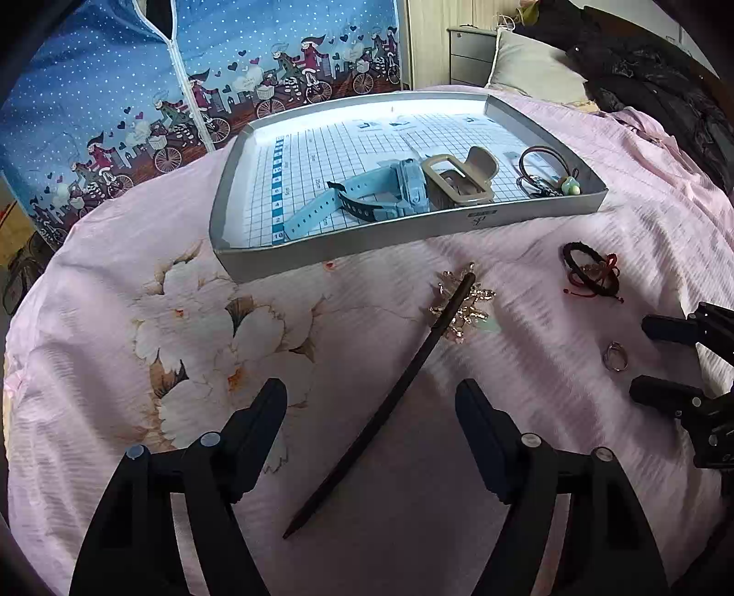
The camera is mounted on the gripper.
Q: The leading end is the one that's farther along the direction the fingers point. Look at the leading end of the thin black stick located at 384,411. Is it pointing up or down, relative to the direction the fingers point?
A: Up.
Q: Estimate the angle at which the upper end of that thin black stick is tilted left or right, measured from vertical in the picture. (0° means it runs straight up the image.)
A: Right by 36°.
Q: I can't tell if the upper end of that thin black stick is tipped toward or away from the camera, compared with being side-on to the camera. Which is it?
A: Away from the camera.
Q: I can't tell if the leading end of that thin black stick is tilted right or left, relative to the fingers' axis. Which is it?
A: Right.
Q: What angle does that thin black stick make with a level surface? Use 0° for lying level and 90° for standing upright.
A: 1°.
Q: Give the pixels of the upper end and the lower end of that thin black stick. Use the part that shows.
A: 472,273 and 283,537
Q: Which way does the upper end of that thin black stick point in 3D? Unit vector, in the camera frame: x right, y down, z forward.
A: [0.58, -0.70, 0.41]
